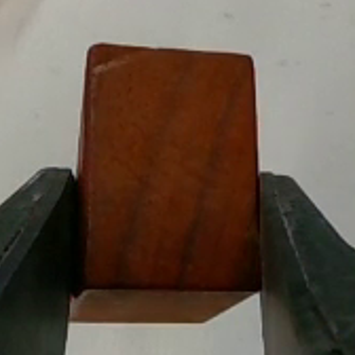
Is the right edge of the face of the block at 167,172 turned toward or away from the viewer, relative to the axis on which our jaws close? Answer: away from the viewer
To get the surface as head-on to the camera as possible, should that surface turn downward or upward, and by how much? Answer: turn it 17° downward
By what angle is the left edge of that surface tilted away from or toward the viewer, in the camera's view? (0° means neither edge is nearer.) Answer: 6° toward the viewer
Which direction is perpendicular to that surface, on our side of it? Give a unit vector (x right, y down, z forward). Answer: (0.12, -0.28, -0.95)
